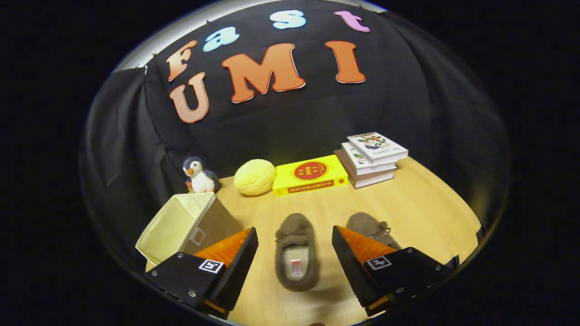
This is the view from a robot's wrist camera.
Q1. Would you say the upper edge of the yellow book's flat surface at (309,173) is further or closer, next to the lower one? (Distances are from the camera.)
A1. further

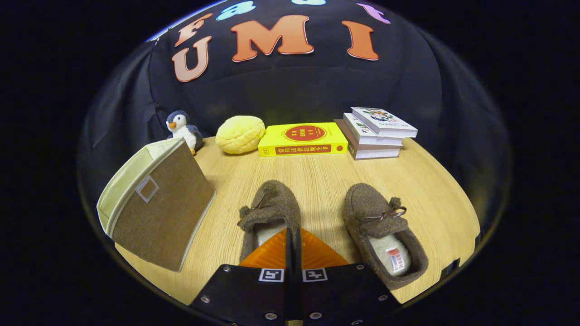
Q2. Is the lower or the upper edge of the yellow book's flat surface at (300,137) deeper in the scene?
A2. upper

